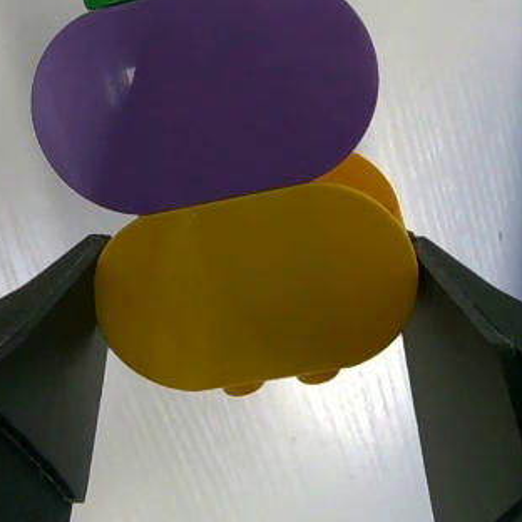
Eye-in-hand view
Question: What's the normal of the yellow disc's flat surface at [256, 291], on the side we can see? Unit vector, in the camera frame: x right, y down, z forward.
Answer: [-0.07, 0.39, -0.92]

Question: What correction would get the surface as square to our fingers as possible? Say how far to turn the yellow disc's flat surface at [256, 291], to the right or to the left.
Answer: turn it 5 degrees right

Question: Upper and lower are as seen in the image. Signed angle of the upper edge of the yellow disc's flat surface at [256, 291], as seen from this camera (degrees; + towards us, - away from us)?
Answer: 26

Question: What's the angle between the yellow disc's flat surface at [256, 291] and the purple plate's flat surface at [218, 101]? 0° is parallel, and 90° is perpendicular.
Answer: 1 degree

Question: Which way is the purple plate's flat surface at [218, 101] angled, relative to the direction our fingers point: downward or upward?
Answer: up

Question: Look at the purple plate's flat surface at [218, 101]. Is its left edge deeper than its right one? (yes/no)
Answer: yes

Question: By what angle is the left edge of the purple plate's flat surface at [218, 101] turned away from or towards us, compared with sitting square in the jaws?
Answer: 4 degrees away

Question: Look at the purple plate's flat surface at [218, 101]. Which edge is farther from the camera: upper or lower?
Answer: lower

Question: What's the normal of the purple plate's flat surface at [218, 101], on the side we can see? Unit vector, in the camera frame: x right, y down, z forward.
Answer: [-0.08, 0.40, -0.91]

